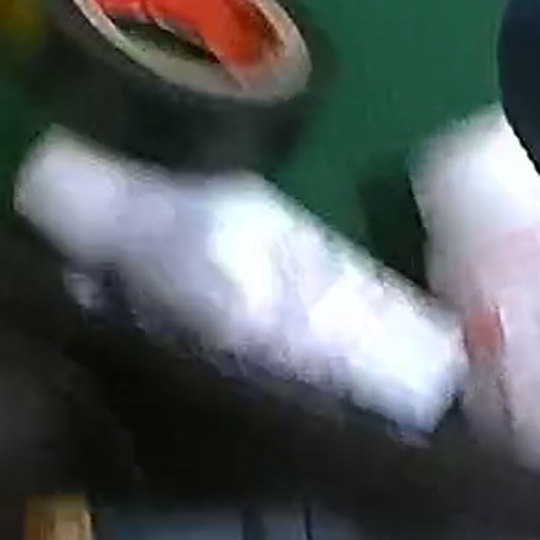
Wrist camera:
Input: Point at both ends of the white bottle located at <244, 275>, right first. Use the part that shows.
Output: <468, 375> and <24, 160>
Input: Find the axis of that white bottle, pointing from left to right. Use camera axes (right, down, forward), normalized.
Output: (0.89, 0.46, -0.01)
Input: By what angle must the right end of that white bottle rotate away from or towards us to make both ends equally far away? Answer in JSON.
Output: {"turn": "away", "degrees": 2}
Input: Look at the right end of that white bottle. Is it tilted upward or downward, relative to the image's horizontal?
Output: Down.
